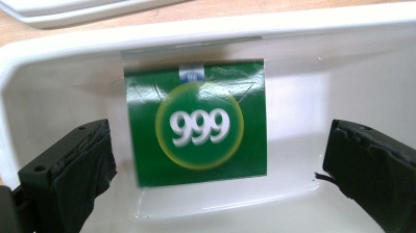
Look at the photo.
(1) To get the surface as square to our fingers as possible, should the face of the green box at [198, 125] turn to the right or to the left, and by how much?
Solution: turn it left by 4 deg
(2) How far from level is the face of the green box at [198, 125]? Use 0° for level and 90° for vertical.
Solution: 2 deg
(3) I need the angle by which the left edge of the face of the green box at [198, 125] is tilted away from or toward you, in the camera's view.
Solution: toward by 5 deg
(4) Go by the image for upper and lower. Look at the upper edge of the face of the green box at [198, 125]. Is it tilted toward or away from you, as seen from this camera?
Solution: toward
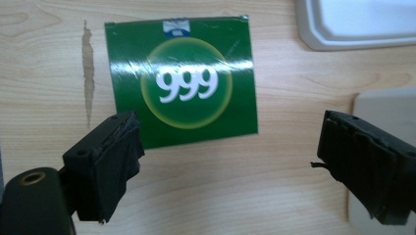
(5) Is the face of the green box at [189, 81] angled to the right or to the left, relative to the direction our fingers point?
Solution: right
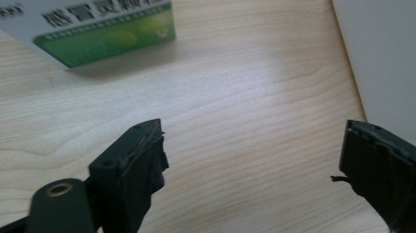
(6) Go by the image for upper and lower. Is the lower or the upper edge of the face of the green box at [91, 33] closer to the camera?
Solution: upper
